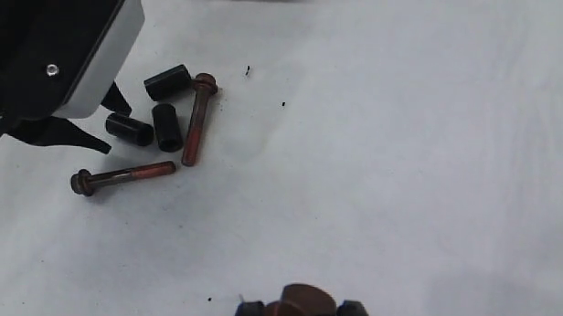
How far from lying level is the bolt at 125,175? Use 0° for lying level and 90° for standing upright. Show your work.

Ends: right 175,166; left 71,186
Axis, left to right (right, down, forward): x=0.98, y=-0.19, z=-0.09
Up: x=-0.24, y=-0.48, z=-0.84
Result: 4 degrees

